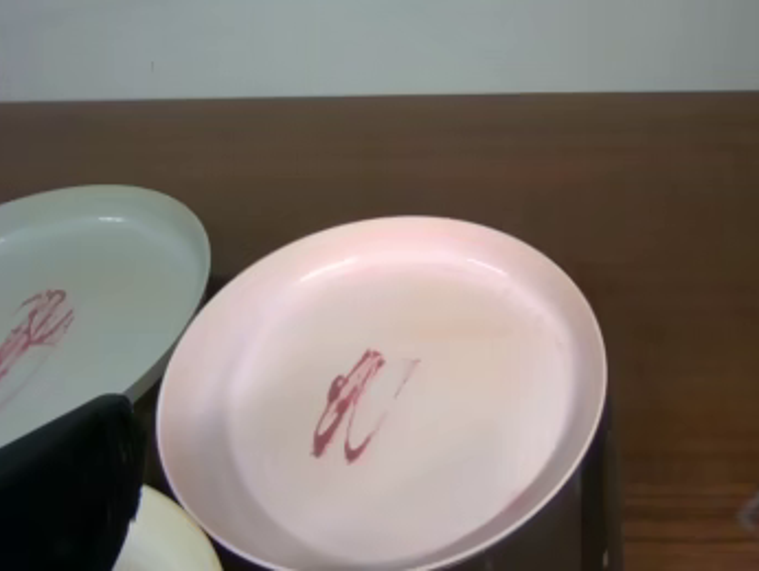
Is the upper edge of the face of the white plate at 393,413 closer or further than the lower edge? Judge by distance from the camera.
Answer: further
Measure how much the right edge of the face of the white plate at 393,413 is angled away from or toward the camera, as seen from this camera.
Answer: toward the camera by 9 deg
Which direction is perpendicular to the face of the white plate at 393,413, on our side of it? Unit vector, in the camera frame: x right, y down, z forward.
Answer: [-0.13, -0.69, -0.71]
